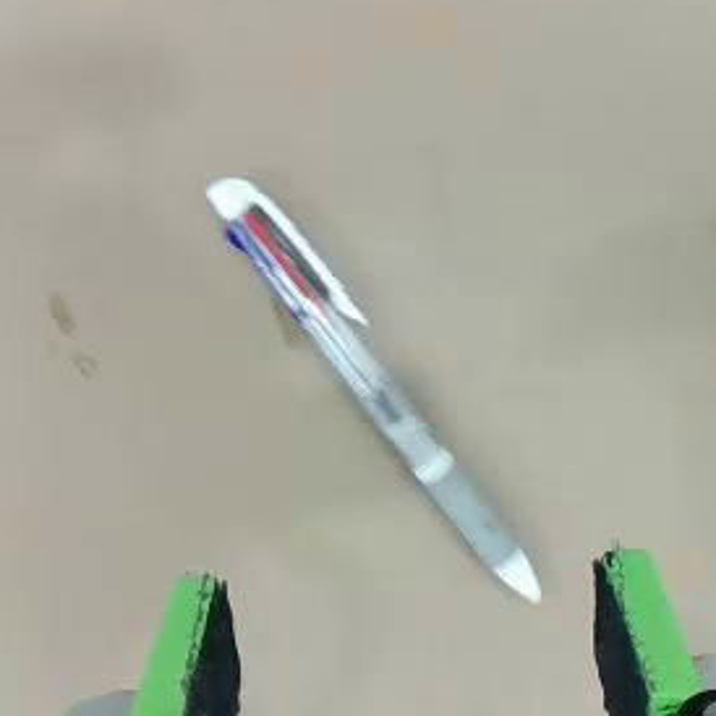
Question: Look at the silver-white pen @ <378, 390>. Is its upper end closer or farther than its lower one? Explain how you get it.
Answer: Ends: upper <221, 176>; lower <535, 603>
Axis, lower to upper (right, down, forward): [-0.58, -0.79, -0.22]
Result: closer

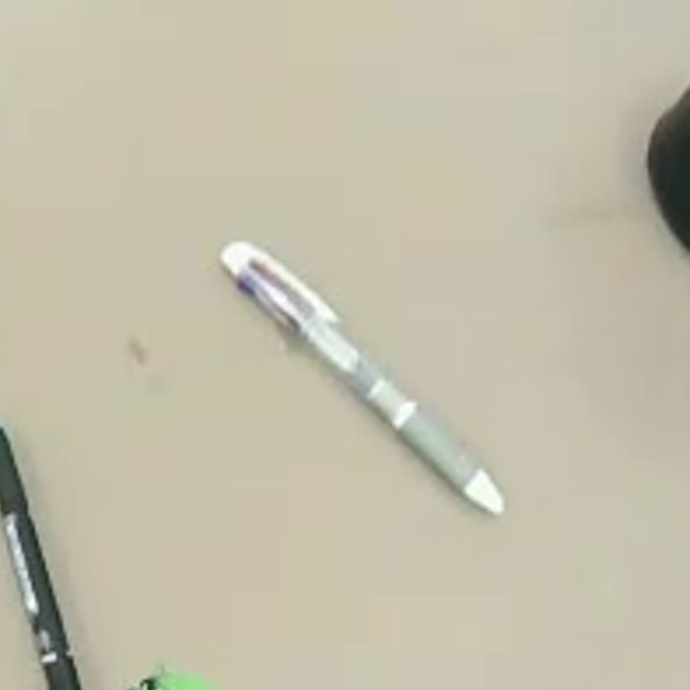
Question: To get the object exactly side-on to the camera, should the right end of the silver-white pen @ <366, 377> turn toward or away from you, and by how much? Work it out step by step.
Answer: Ends: right <499, 512>; left <228, 246>
Axis, left to right (right, down, forward): [0.73, 0.68, -0.06]
Result: turn it away from me by 2 degrees

